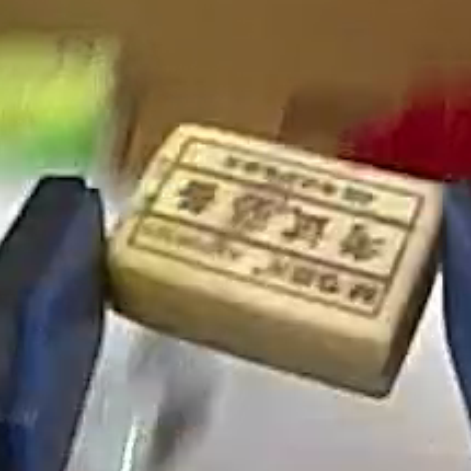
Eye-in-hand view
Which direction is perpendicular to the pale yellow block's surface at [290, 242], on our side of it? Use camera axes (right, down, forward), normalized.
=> (-0.04, -0.65, -0.76)
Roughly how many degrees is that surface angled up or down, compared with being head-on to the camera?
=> 40° up.
